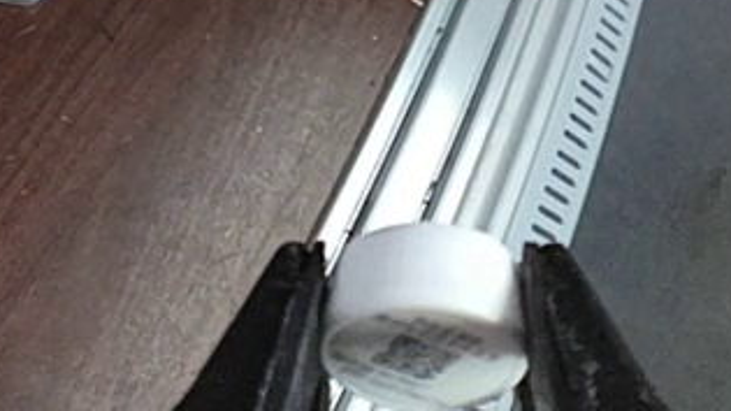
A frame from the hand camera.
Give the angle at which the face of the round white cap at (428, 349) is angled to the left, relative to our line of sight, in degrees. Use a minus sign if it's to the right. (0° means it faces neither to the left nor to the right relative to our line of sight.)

3

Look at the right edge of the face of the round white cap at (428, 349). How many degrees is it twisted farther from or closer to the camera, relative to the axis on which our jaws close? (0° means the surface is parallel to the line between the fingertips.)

2° closer to the camera

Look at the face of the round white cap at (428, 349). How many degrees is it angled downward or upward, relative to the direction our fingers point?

1° downward

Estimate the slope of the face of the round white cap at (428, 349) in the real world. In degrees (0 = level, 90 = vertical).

61°

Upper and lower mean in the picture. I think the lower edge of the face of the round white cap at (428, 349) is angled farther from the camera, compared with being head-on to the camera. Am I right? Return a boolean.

true

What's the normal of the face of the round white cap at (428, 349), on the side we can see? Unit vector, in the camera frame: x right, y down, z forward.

x=-0.09, y=0.76, z=-0.65

